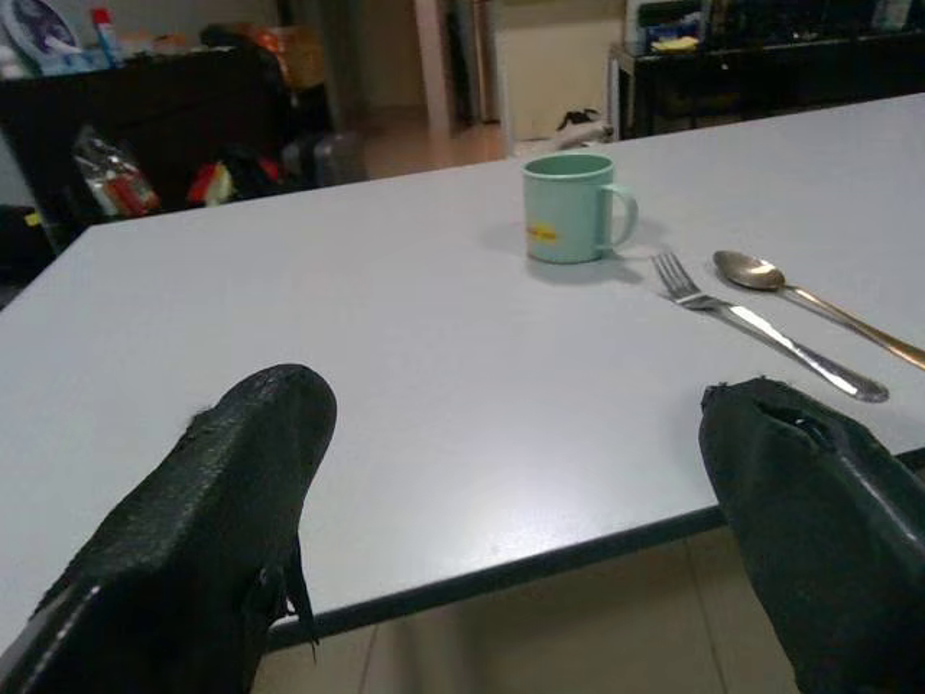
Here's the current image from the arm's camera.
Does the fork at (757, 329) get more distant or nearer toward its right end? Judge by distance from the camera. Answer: Nearer.
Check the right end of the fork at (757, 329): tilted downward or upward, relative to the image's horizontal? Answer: Downward.
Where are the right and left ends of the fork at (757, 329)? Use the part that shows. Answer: (887, 399) and (646, 269)
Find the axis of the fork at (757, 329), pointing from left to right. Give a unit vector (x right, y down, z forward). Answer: [0.44, 0.47, -0.77]
